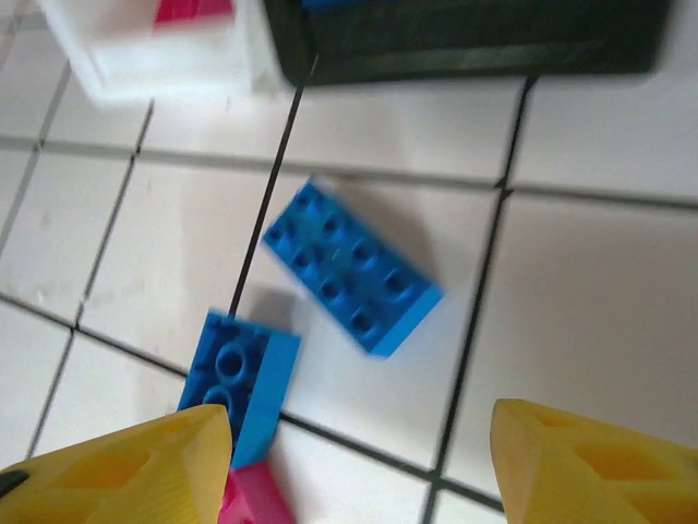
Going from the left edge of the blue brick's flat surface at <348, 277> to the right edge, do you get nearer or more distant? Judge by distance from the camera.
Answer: Nearer.
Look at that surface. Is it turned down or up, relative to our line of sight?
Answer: Up.
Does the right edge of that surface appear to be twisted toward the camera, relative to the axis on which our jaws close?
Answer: Yep.
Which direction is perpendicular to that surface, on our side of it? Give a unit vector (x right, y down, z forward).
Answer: [-0.43, -0.22, -0.87]
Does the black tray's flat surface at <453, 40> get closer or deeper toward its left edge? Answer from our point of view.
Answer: Deeper.
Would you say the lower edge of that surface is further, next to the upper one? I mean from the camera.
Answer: Yep.
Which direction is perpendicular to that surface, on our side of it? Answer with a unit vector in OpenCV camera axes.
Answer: [-0.44, 0.54, -0.71]
